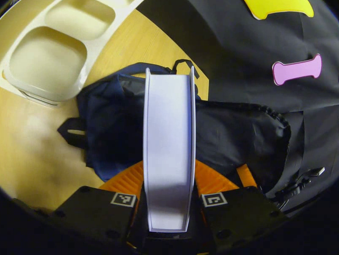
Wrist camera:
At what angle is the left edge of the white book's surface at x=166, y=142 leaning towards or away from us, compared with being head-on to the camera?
Away from us by 1°.
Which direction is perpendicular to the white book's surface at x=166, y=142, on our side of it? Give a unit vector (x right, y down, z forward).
x=0.01, y=-0.06, z=-1.00
